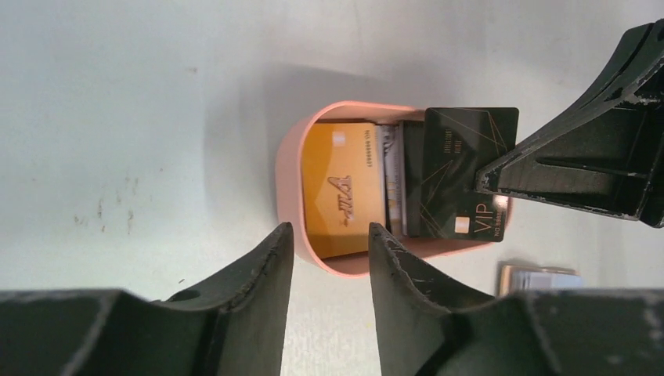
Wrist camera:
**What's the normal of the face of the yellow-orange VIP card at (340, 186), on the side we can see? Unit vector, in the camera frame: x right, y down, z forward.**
x=0.38, y=0.01, z=-0.92

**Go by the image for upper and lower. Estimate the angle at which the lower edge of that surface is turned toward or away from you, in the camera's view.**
0°

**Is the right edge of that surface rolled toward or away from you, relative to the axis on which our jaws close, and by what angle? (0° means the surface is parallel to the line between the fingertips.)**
23° away

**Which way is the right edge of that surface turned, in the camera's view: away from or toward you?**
Away

